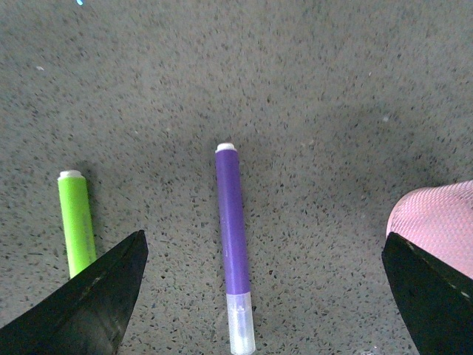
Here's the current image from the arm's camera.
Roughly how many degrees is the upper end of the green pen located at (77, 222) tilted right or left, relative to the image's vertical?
Left by 8 degrees
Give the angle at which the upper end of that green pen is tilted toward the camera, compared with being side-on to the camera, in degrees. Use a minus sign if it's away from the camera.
-8
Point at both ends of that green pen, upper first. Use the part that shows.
(70, 170) and (84, 274)
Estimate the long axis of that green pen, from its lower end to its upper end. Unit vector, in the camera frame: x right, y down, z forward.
(-0.22, -0.96, 0.18)
